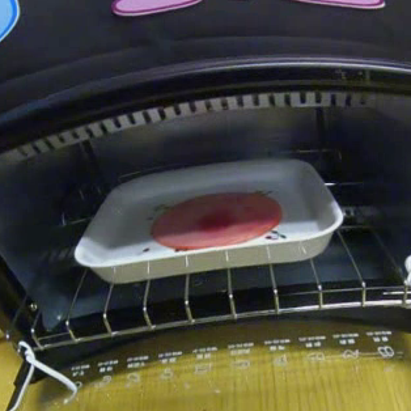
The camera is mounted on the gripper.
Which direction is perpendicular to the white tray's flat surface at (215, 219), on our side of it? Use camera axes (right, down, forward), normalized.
[-0.20, -0.86, -0.48]
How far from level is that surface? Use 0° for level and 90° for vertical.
2°
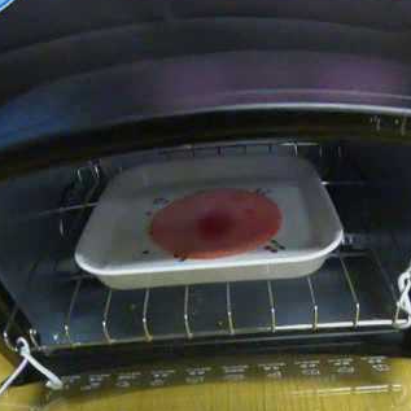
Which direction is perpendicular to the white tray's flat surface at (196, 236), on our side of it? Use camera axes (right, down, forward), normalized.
[-0.11, -0.83, -0.55]
